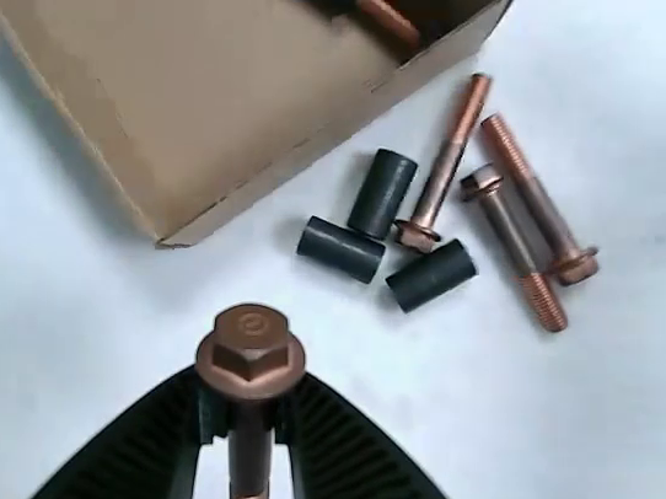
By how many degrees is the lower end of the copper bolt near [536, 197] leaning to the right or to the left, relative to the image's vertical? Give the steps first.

Ends: lower [584, 279]; upper [489, 117]
Result: 30° right.

